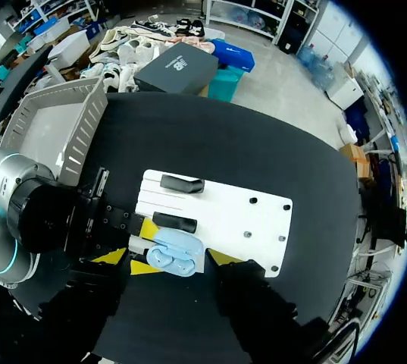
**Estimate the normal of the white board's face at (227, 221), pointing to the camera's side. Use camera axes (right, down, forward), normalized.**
x=0.14, y=-0.22, z=-0.97

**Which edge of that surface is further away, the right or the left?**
The right edge.

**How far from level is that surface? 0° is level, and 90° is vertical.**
0 deg.

